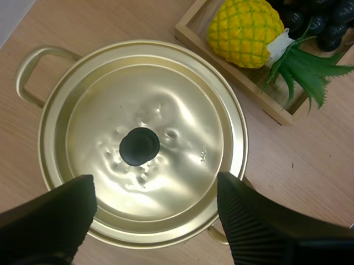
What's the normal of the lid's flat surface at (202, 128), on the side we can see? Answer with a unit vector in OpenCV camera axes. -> (-0.02, 0.03, -1.00)
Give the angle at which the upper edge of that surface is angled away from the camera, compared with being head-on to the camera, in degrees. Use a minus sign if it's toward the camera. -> -1
